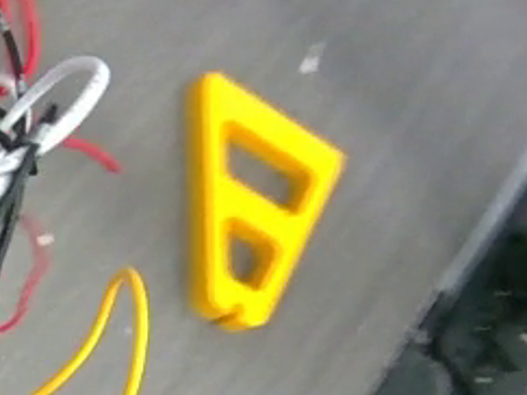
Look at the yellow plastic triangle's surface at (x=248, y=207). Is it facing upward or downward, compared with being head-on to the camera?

upward

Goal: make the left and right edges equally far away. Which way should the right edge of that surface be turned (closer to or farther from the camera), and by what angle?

turn it closer to the camera by 46 degrees

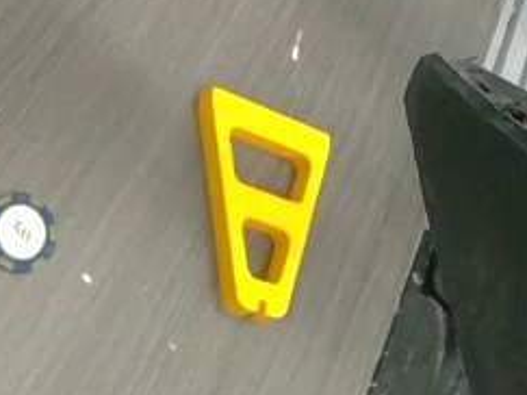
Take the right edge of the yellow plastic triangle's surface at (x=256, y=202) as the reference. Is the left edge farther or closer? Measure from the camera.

closer

